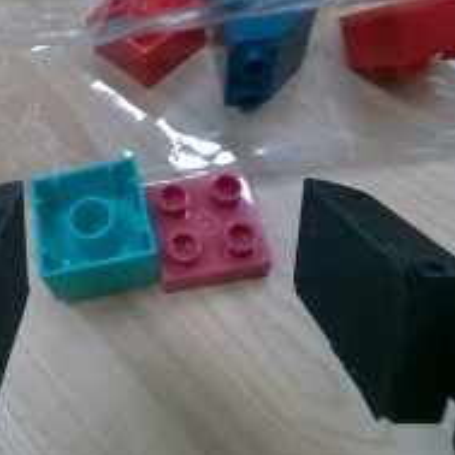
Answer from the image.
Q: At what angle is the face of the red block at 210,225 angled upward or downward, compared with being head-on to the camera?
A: 23° upward
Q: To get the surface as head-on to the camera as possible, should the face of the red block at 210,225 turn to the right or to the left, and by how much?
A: turn it 3° to the left
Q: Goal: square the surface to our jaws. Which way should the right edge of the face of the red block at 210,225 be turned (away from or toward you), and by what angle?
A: turn it 7° away from me
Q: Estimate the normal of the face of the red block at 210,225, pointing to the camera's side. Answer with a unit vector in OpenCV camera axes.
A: [0.08, -0.39, -0.92]
